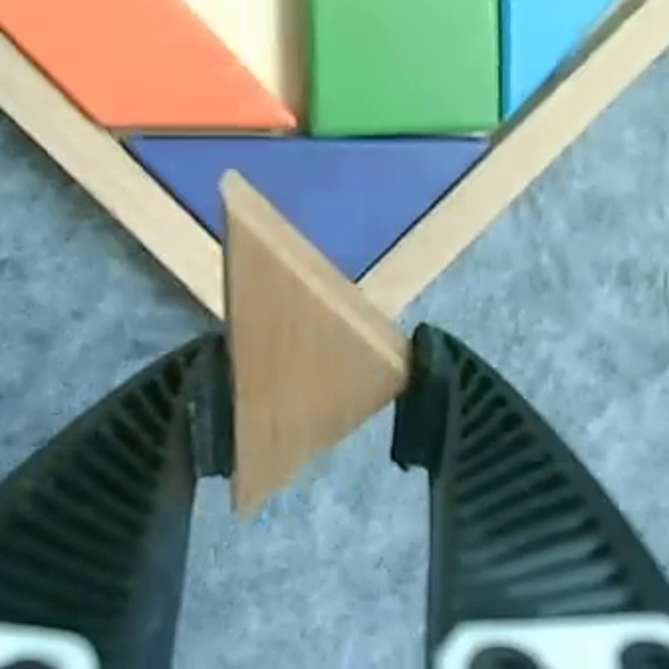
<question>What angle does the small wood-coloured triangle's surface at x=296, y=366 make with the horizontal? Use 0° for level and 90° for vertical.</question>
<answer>4°.</answer>
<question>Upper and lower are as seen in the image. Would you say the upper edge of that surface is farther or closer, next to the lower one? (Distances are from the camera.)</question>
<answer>Closer.</answer>
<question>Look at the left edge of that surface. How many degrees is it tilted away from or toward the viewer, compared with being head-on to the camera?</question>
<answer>Toward by 7°.</answer>
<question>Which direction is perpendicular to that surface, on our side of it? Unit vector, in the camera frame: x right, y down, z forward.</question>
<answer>[0.15, 0.32, -0.94]</answer>
